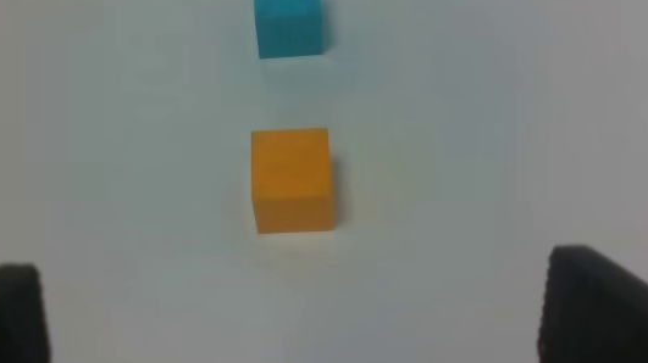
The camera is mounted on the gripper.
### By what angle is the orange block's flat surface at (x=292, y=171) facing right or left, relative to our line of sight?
2 degrees left

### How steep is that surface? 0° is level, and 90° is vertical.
4 degrees

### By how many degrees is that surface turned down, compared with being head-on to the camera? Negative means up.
-29

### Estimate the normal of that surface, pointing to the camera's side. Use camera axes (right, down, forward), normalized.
x=0.00, y=-0.48, z=-0.88

